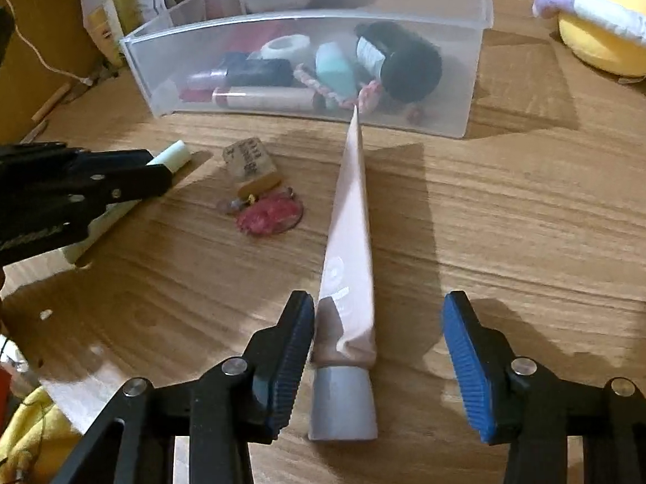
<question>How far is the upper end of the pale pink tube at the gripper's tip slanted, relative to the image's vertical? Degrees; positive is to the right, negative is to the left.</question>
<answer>3</answer>
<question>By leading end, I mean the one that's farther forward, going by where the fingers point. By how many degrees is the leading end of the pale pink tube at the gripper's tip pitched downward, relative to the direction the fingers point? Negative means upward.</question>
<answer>-38</answer>
